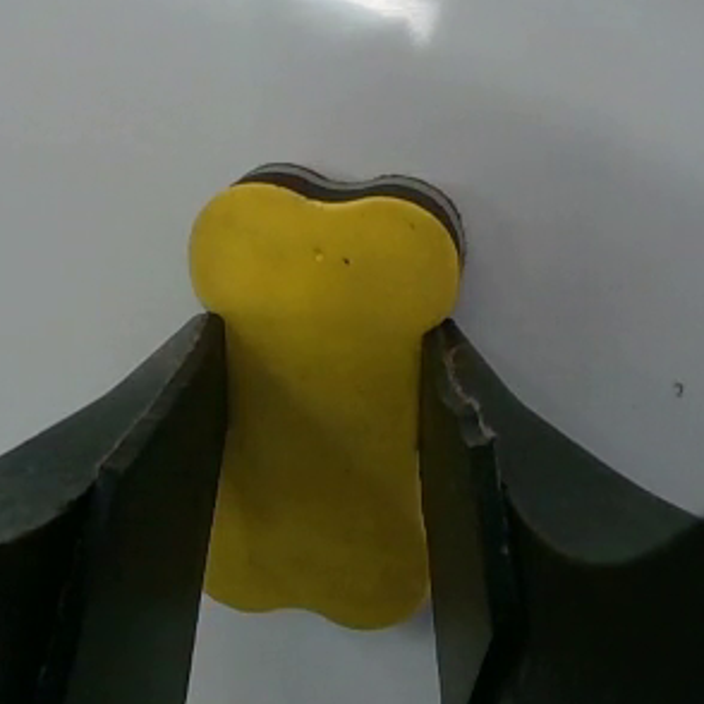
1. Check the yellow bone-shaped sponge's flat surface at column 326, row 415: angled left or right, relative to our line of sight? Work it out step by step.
Normal (right, down, forward): (-0.13, 0.40, -0.91)
Result: left
